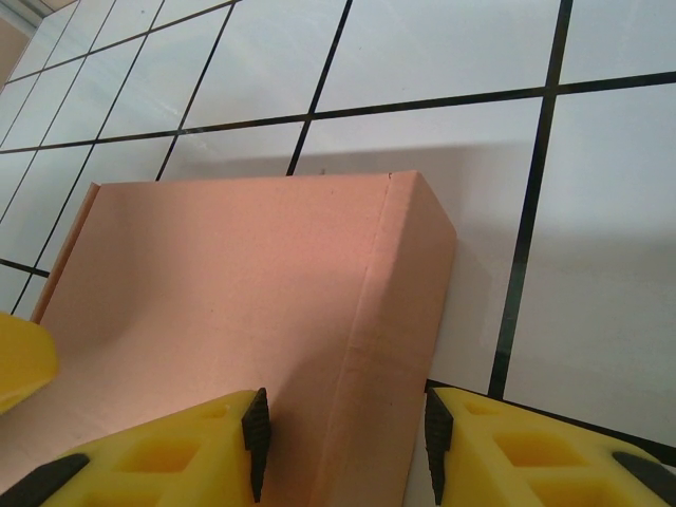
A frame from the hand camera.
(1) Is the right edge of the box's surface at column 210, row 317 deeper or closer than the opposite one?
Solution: Closer
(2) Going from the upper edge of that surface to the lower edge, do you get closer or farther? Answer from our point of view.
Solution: Closer
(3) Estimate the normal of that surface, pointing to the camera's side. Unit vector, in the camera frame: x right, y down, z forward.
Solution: x=-0.50, y=-0.35, z=-0.79
